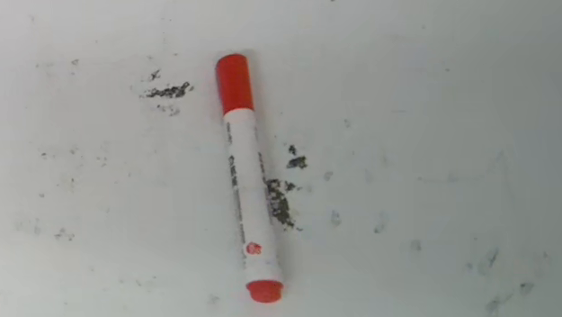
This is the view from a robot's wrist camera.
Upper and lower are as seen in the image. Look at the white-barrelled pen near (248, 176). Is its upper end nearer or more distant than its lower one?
more distant
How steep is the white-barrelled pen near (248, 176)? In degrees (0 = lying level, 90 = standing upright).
0°
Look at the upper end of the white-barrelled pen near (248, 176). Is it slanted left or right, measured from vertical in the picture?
left
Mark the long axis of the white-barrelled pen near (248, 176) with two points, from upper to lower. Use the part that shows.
(230, 54) and (267, 303)
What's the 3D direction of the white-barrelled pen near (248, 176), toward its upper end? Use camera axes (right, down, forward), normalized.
(-0.14, -0.87, 0.48)
